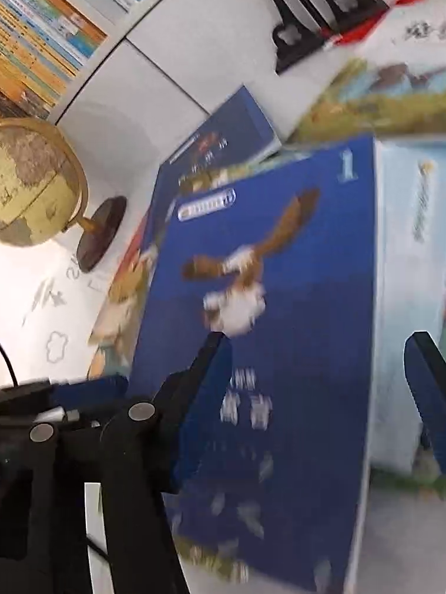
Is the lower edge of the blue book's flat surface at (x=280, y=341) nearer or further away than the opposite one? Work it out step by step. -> Normal (right, down, forward): (-0.66, -0.35, -0.67)
Result: nearer
